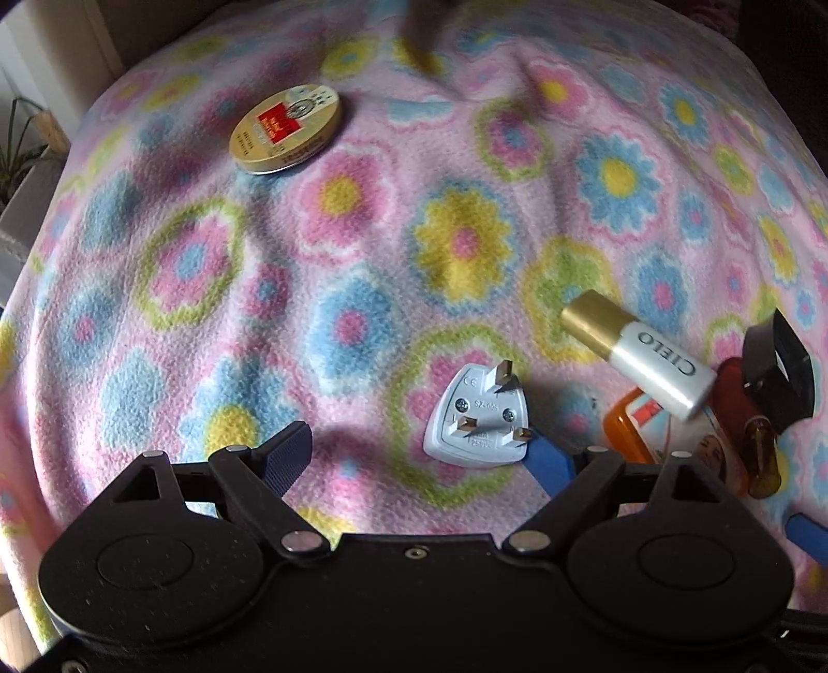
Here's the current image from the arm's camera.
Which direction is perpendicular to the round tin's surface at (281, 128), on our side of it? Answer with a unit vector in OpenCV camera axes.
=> [-0.16, -0.32, -0.93]
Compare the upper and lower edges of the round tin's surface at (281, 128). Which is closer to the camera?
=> lower
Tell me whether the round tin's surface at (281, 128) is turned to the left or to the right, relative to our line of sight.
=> left
